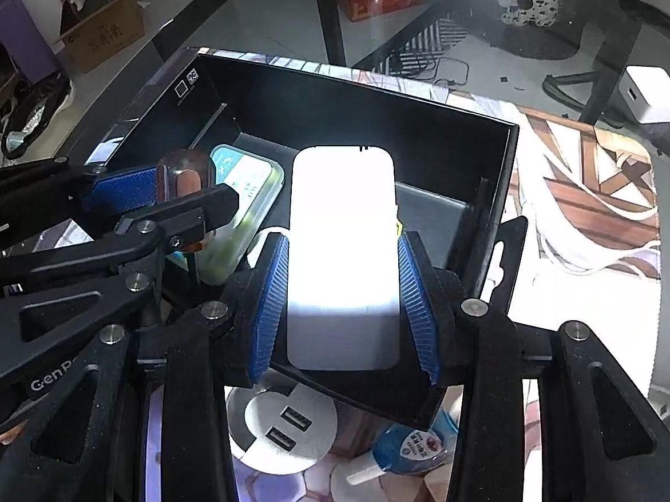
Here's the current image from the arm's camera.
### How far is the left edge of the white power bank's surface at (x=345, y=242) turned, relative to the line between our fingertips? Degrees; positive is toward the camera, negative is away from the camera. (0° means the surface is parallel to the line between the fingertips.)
-1

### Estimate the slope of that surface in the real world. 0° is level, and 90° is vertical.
11°

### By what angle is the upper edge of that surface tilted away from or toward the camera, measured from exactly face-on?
away from the camera by 13°

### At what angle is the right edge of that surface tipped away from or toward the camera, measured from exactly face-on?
toward the camera by 1°

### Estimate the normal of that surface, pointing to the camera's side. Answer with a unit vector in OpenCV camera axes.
[-0.04, -0.20, -0.98]

